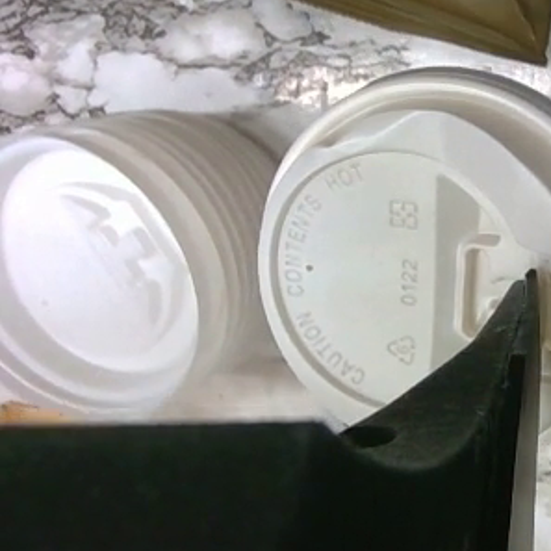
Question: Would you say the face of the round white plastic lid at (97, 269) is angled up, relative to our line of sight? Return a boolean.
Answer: False

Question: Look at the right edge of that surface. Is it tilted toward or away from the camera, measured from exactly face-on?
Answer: Toward

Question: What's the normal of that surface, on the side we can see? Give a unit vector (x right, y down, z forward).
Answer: (-0.52, 0.33, -0.79)

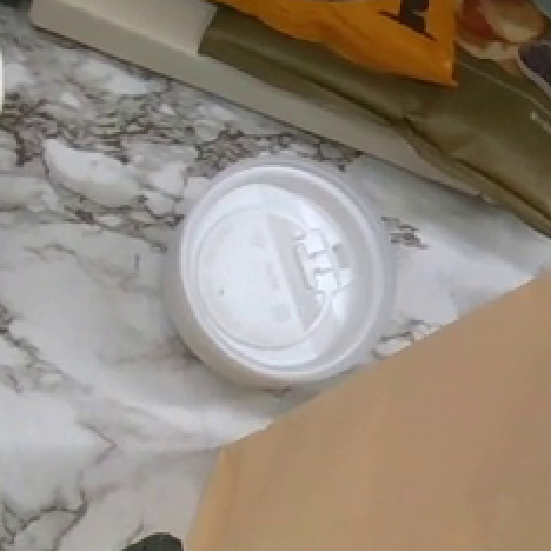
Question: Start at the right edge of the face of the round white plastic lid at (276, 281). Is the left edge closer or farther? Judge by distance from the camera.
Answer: Closer

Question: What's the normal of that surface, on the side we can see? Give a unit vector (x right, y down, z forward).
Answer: (0.32, -0.15, -0.93)

